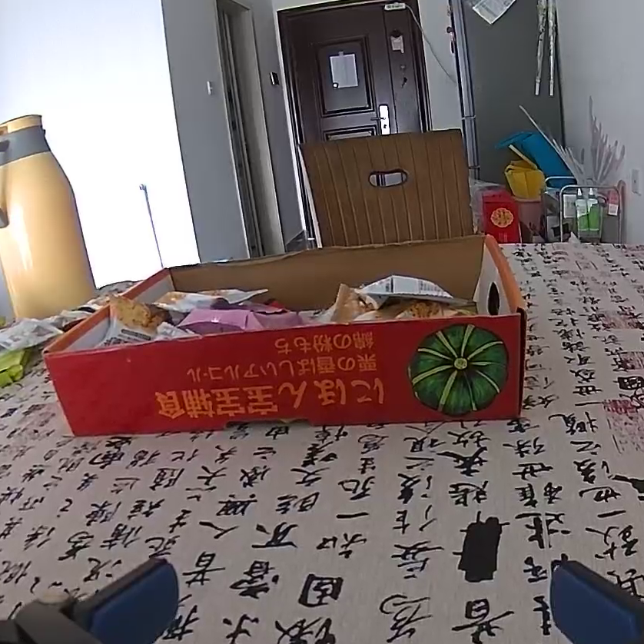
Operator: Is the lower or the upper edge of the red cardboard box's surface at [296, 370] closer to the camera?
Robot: Upper
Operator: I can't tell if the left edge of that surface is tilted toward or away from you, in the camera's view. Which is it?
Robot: Away
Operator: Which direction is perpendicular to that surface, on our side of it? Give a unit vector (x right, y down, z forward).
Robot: x=-0.17, y=0.40, z=-0.90
